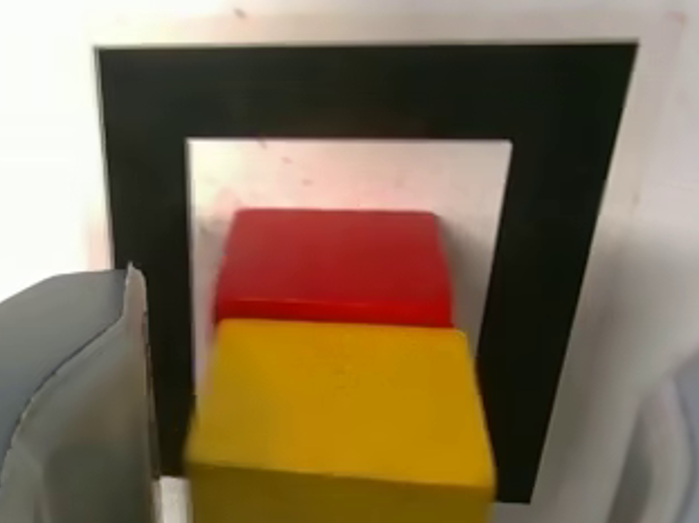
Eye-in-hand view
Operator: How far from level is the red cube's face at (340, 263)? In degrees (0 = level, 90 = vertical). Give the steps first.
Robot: Normal (right, down, forward): x=0.05, y=-0.90, z=-0.44
Up: x=0.01, y=0.44, z=-0.90
Result: 90 degrees
